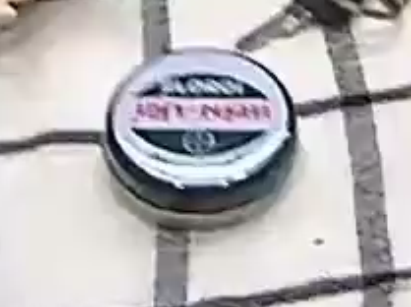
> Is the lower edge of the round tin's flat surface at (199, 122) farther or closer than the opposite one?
Closer.
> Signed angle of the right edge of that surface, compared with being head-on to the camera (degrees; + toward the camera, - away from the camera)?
-1
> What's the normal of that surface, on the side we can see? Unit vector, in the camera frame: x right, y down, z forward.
[0.01, -0.56, -0.83]
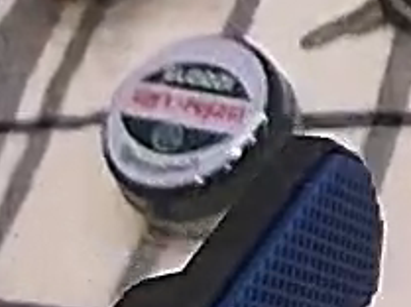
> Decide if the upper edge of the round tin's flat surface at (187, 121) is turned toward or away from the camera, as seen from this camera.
Away.
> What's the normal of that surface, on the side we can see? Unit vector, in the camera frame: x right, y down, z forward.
[-0.42, -0.57, -0.71]
